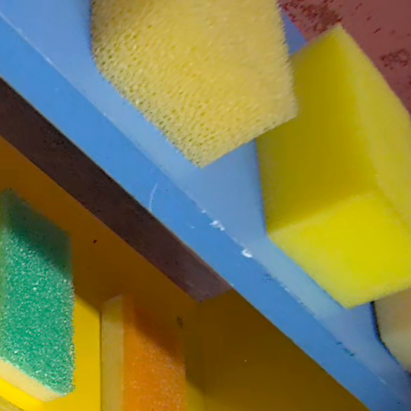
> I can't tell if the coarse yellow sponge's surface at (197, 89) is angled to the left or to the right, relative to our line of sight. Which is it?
right
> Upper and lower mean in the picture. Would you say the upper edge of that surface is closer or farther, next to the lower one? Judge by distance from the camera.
closer
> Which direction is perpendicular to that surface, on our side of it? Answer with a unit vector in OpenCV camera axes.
[0.20, 0.72, -0.67]
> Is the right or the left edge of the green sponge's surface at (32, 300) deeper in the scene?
right
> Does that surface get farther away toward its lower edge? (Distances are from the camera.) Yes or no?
no
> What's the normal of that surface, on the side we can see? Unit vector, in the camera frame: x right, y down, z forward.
[0.85, -0.42, -0.30]
